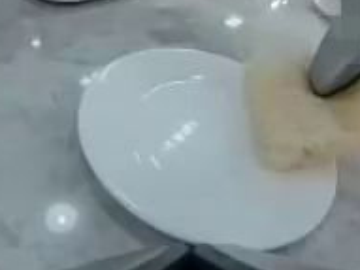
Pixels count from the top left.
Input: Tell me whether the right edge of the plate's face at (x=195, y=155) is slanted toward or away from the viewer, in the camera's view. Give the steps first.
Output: Normal (right, down, forward): x=0.23, y=-0.68, z=-0.70
Result: Away
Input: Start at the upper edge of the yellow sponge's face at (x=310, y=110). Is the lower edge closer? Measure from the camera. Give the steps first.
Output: Normal (right, down, forward): x=-0.24, y=-0.34, z=-0.91
Result: Yes
